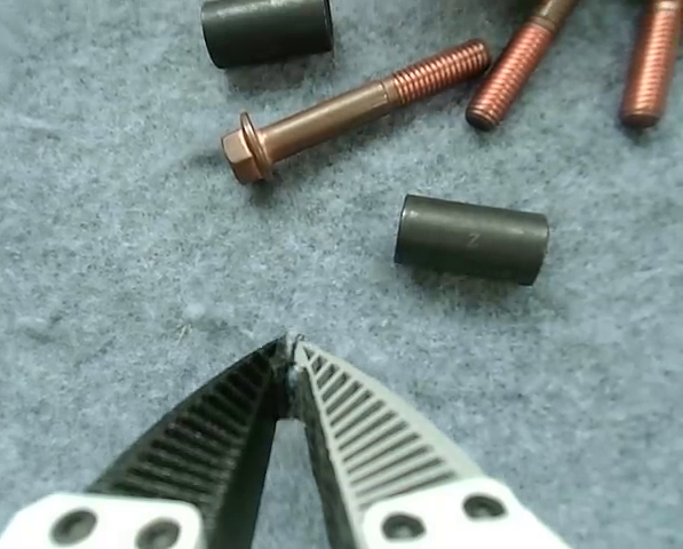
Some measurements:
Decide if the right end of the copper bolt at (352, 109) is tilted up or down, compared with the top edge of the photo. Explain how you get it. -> Ends: right (488, 50); left (229, 163)
Result: Up.
